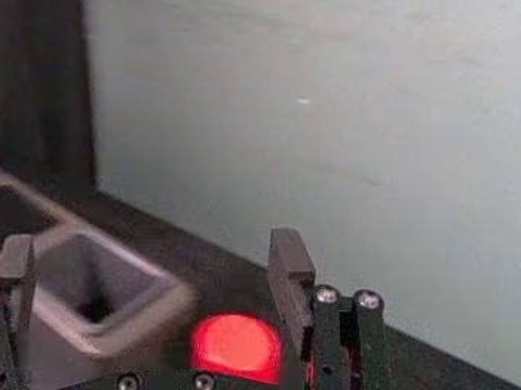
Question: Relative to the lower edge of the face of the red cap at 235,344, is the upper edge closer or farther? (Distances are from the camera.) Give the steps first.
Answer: Normal (right, down, forward): x=0.11, y=-0.82, z=-0.56
Result: farther

